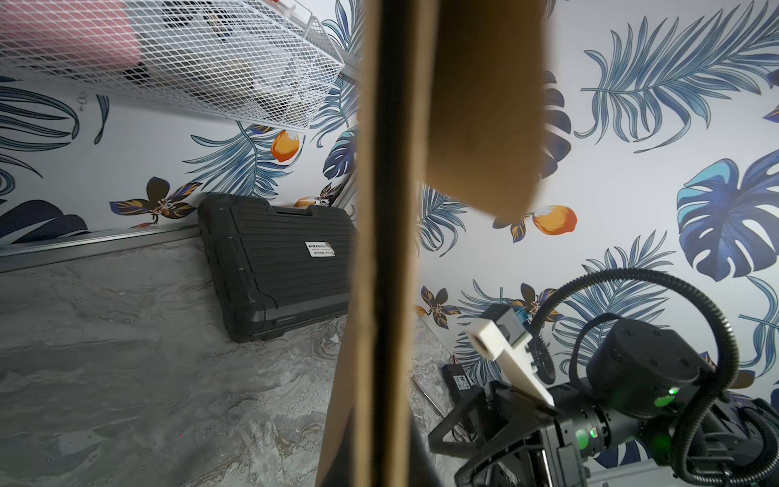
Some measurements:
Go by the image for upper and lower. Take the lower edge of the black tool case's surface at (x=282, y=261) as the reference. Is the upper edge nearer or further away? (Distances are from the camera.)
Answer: Further away
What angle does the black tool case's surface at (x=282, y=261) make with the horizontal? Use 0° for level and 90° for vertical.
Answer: 0 degrees
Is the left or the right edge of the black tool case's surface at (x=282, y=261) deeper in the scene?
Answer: Right
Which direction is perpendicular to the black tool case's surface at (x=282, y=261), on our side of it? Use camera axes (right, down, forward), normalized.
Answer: [0.61, -0.65, -0.45]
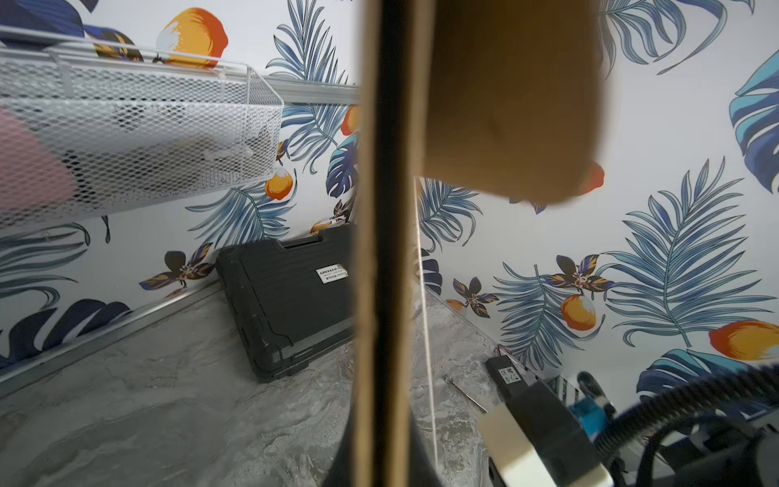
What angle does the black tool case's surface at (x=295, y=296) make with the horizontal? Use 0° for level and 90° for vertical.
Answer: 0 degrees
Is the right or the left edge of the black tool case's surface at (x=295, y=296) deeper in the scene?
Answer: Right
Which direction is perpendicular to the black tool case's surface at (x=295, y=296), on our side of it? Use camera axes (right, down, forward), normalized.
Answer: [0.34, -0.75, -0.56]
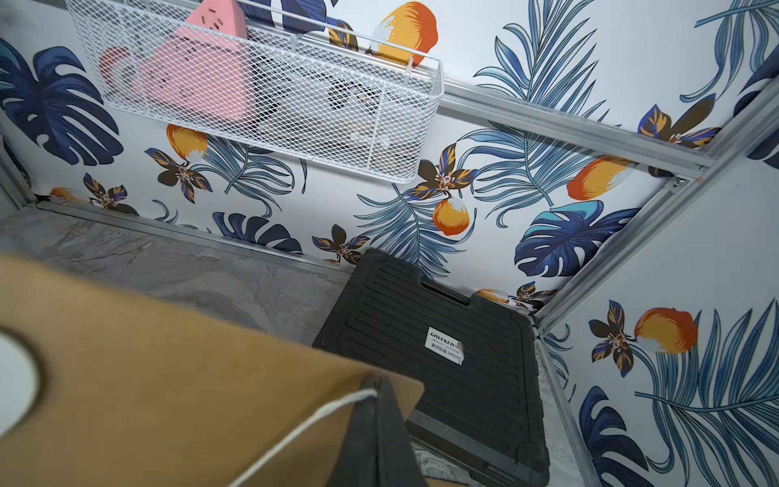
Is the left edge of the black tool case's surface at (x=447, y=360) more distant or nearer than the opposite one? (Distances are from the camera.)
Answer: Nearer
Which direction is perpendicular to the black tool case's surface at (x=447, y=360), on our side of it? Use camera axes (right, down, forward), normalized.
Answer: [0.26, -0.73, -0.63]
